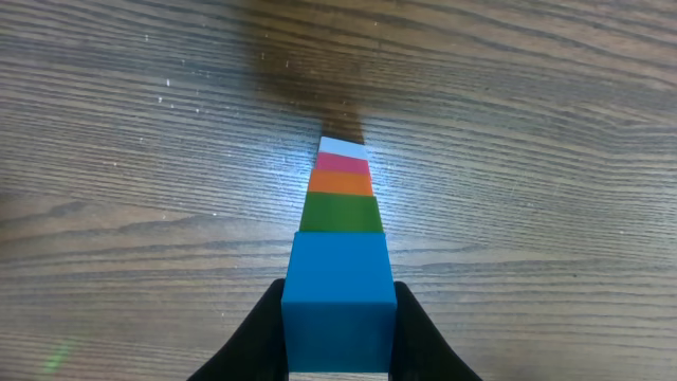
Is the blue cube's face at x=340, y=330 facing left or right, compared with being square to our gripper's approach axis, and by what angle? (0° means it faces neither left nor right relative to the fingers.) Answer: 1 deg right
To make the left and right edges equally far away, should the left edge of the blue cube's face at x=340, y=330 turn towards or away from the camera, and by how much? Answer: 0 deg
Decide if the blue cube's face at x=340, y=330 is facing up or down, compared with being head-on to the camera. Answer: down
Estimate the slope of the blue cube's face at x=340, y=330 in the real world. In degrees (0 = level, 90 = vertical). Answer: 10 deg
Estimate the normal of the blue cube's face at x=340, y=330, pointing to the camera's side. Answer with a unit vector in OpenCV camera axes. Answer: (0.00, 0.24, -0.97)
